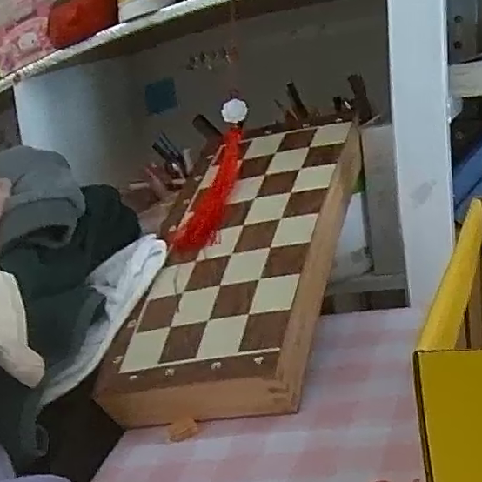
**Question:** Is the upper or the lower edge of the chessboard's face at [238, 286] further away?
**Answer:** Upper.

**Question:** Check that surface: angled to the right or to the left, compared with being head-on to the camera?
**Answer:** Left.

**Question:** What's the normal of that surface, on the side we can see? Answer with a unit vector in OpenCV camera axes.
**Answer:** [-0.36, -0.72, -0.60]

